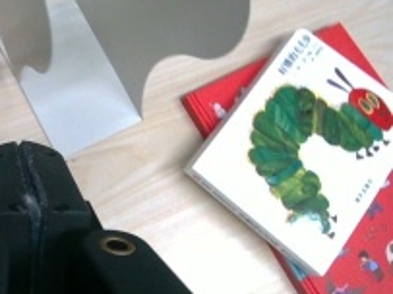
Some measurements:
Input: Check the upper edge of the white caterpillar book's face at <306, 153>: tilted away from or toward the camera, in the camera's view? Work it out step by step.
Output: Normal (right, down, forward): x=0.48, y=-0.25, z=-0.84
Result: Away.
